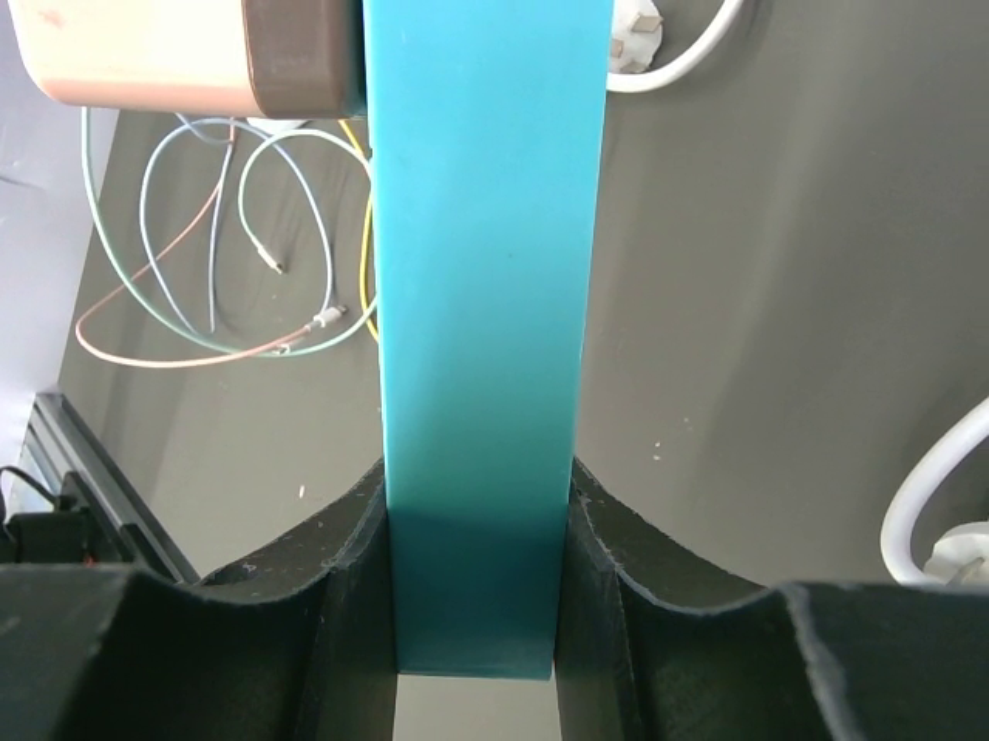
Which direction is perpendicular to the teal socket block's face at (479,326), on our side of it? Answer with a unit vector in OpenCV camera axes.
[-0.01, 0.34, -0.94]

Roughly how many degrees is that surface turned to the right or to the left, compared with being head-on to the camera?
Left by 2°

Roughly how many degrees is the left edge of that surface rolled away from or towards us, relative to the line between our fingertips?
Away by 1°

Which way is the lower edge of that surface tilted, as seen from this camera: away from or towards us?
Away

